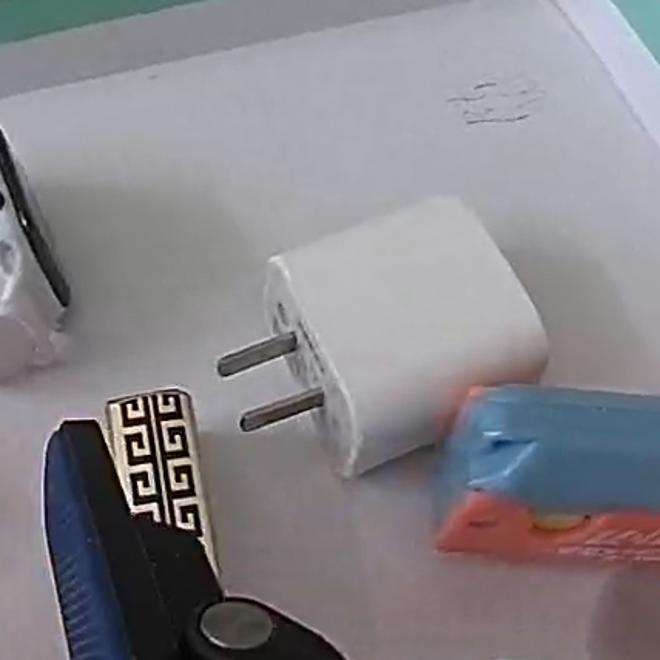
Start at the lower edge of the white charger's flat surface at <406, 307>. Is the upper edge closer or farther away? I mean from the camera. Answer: Farther away
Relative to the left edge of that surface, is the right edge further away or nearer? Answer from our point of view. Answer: Further away
